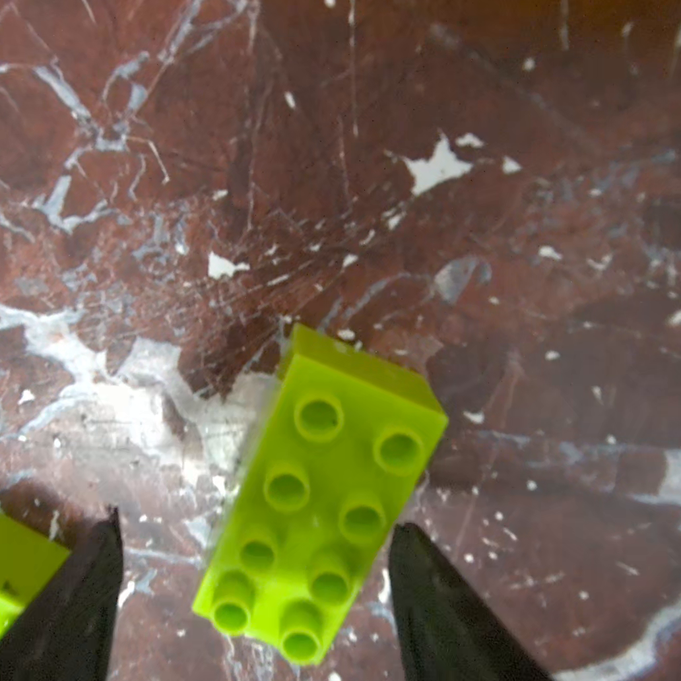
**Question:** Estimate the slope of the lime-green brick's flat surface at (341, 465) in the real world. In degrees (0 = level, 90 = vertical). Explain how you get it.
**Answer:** Normal (right, down, forward): (0.10, 0.30, -0.95)
Up: (0.09, 0.35, -0.93)
Result: 3 degrees

